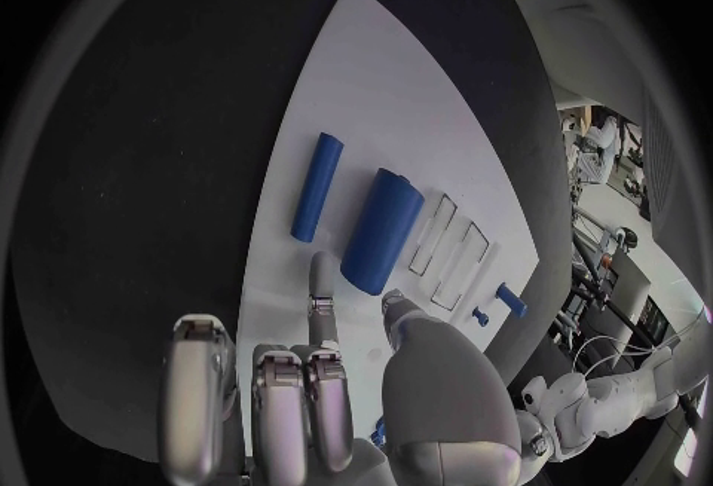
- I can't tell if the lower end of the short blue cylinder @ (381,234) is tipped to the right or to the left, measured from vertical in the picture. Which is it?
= To the left
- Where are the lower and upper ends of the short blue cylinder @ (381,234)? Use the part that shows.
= (357,288) and (406,179)
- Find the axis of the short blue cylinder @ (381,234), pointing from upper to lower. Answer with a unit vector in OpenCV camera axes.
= [-0.45, 0.88, 0.15]
